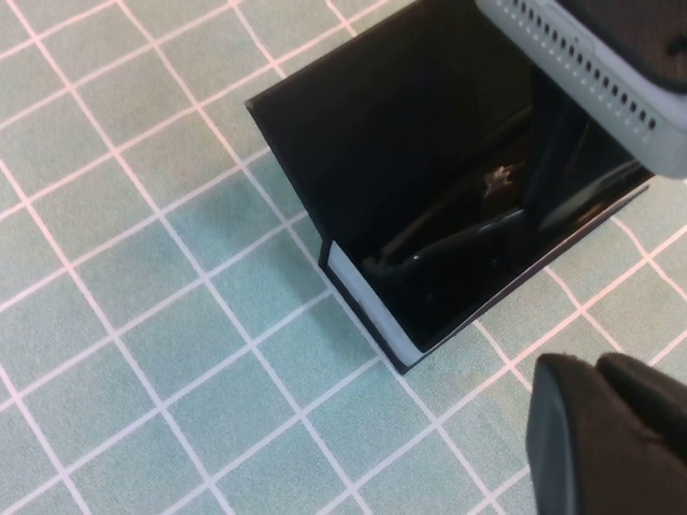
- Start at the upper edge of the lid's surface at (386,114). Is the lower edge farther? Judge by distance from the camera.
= Nope.
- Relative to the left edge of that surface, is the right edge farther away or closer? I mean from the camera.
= Farther away.
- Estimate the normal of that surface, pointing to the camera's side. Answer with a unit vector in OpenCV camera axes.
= x=0.14, y=-0.11, z=-0.98
